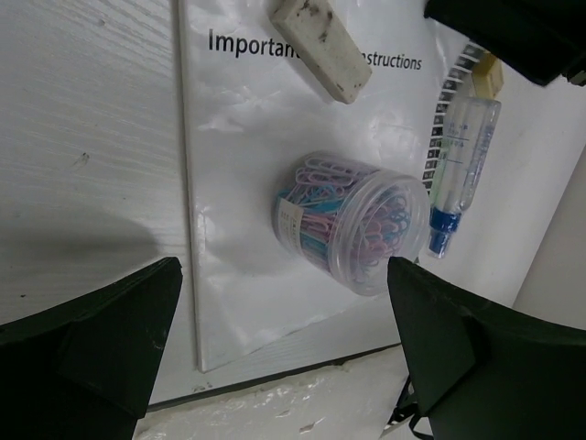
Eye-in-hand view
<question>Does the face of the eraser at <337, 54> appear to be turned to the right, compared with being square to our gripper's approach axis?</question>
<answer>yes</answer>
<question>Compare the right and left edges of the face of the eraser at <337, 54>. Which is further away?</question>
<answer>right</answer>
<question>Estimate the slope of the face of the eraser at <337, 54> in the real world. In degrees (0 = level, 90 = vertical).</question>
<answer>9°</answer>
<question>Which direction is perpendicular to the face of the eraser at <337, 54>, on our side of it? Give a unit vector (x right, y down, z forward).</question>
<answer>x=0.56, y=0.46, z=-0.69</answer>
